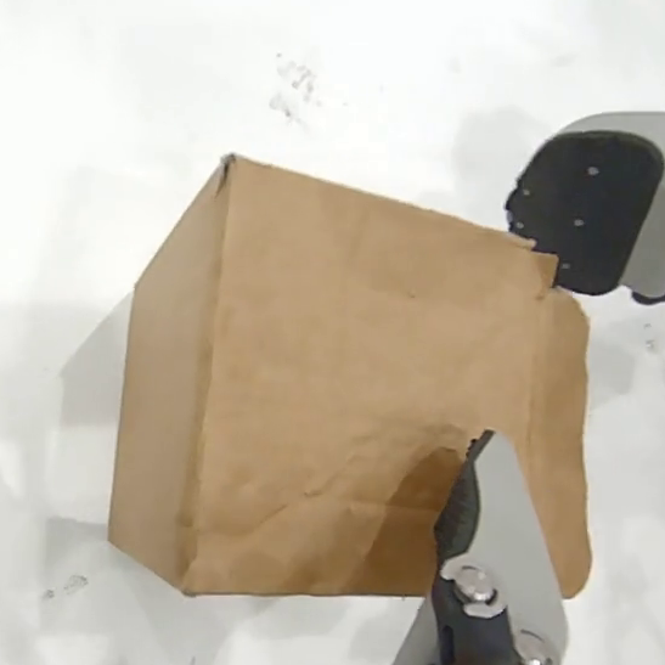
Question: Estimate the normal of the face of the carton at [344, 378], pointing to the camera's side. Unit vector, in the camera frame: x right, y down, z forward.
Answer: [0.50, -0.22, -0.84]

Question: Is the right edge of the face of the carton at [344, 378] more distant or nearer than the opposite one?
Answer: more distant

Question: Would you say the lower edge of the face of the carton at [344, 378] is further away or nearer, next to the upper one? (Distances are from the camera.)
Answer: nearer

